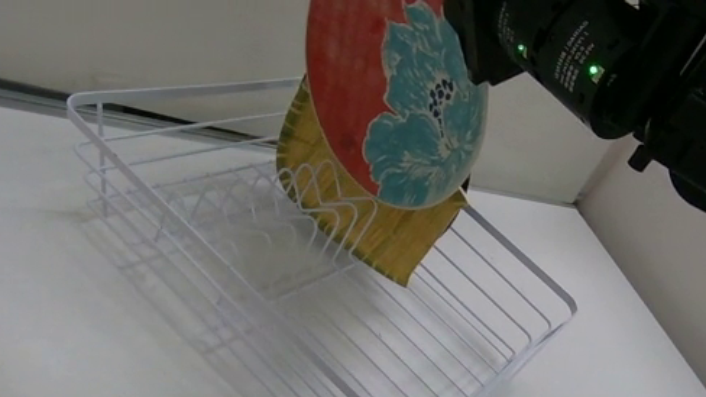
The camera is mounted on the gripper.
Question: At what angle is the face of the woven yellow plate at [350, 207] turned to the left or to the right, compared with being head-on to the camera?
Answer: 36 degrees left.

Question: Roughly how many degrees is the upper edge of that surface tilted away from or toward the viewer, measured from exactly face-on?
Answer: 15 degrees toward.

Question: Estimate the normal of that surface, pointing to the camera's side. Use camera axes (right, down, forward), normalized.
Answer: x=-0.58, y=0.20, z=-0.79

